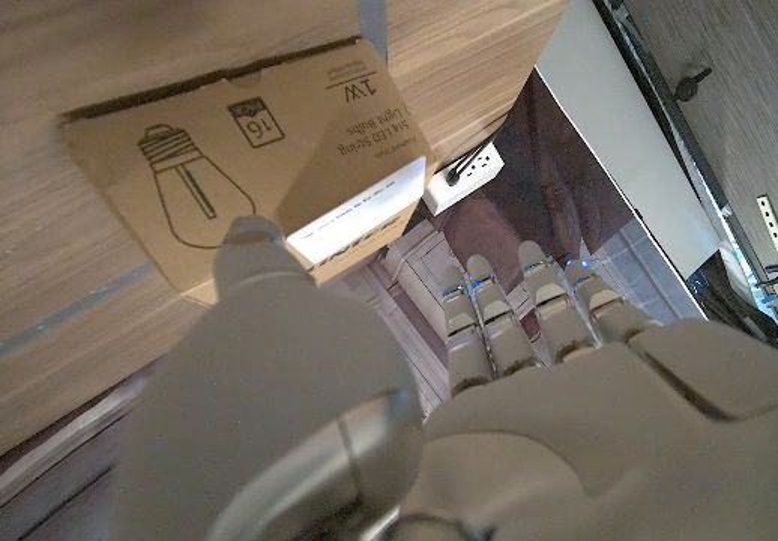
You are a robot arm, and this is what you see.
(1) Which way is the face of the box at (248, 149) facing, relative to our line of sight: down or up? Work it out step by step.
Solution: Normal (right, down, forward): x=0.19, y=-0.19, z=-0.96
Result: up
